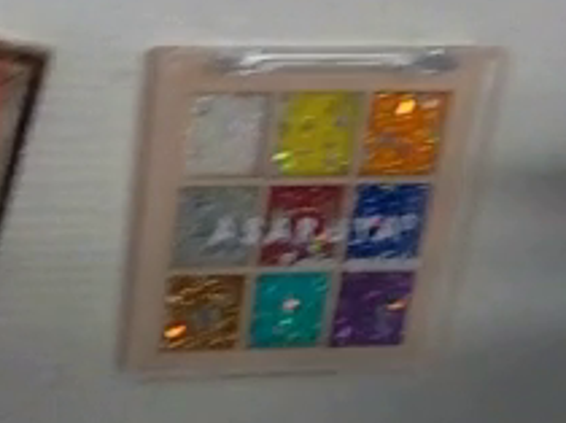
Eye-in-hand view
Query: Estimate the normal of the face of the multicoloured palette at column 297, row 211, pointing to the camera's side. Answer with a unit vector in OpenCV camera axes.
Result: [0.42, 0.25, -0.87]
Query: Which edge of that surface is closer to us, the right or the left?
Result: Left
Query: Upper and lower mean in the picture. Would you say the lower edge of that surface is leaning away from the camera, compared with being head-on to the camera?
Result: Yes
